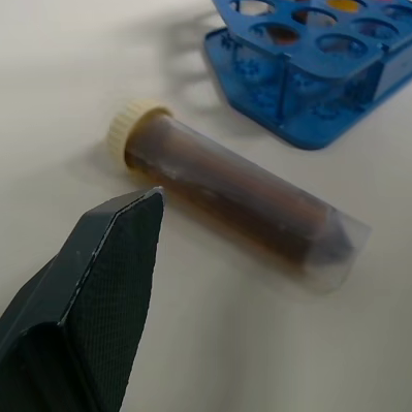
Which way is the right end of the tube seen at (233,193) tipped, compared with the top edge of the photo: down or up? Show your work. Ends: right (351,265); left (114,119)
Result: down
